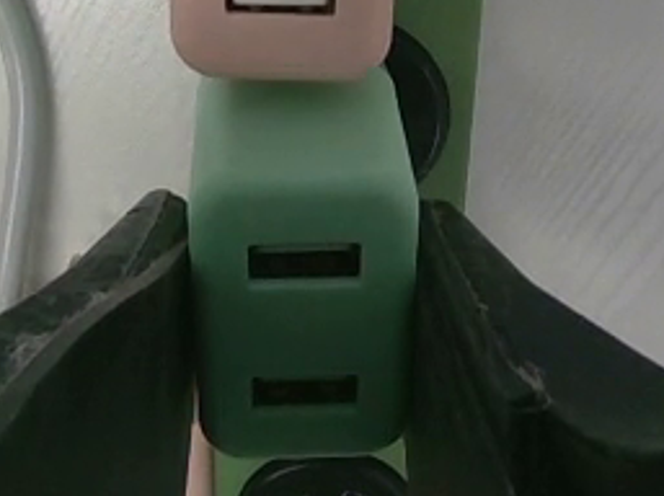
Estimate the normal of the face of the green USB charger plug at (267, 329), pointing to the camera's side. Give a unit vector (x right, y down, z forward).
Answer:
x=0.05, y=0.50, z=-0.86
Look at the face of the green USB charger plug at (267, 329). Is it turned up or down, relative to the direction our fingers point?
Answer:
Up.
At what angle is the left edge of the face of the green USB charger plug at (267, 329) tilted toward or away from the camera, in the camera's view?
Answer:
0 degrees.
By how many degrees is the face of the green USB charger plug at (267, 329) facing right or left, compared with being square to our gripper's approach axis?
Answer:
Right by 3 degrees.
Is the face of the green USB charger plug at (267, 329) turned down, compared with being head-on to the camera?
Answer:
Yes.
